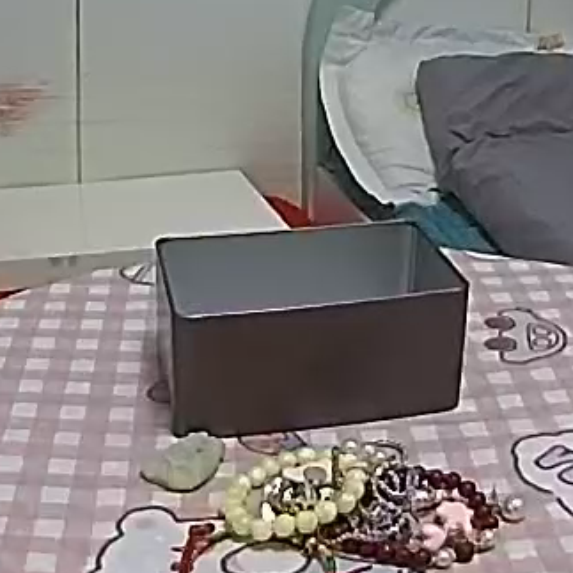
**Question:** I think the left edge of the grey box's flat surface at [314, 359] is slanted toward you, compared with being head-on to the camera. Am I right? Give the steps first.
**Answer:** Normal (right, down, forward): [0.21, 0.41, -0.89]
Result: yep

